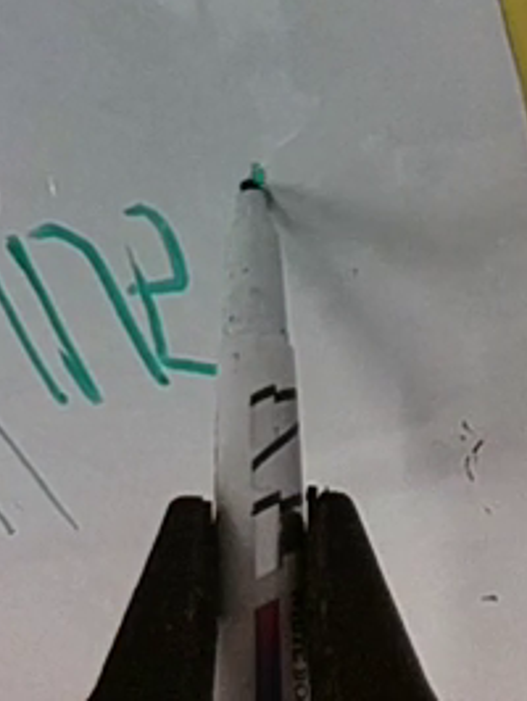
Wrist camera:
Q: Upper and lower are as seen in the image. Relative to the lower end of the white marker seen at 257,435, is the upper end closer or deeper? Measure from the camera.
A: deeper
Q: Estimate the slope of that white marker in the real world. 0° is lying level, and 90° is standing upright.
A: 18 degrees
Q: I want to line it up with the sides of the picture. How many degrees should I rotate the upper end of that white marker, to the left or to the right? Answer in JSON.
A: {"turn": "right", "degrees": 1}
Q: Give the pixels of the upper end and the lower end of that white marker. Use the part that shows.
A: 252,170 and 263,700
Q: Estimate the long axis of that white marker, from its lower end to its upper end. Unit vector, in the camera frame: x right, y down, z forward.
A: x=-0.02, y=-0.64, z=0.76
